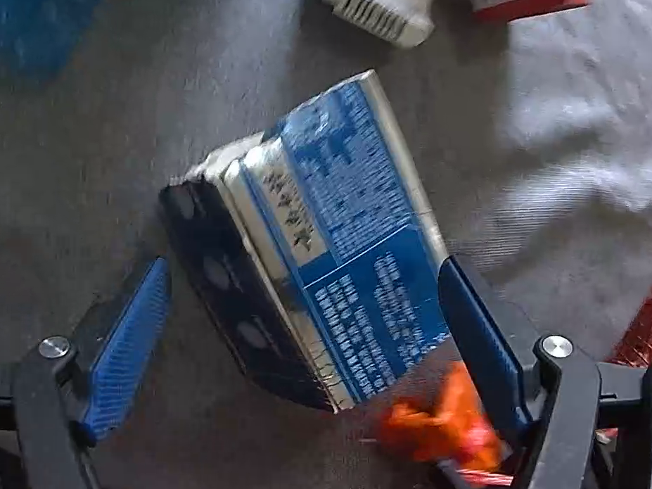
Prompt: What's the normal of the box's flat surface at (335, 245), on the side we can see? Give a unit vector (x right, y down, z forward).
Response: [0.38, 0.14, -0.91]

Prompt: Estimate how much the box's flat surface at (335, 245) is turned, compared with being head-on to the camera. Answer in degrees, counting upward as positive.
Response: -9

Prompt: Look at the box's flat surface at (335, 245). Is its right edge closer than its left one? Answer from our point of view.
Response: No

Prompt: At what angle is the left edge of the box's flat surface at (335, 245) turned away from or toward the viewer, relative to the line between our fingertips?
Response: 18 degrees toward the viewer

